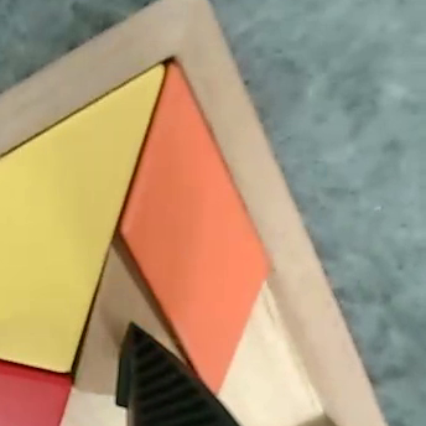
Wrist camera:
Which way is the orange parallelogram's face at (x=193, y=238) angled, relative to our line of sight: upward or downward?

downward

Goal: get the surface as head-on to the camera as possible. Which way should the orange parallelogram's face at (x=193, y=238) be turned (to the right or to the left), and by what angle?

turn it to the left by 28 degrees

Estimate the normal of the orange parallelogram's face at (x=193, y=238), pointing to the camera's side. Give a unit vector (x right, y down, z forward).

(0.48, 0.22, -0.85)

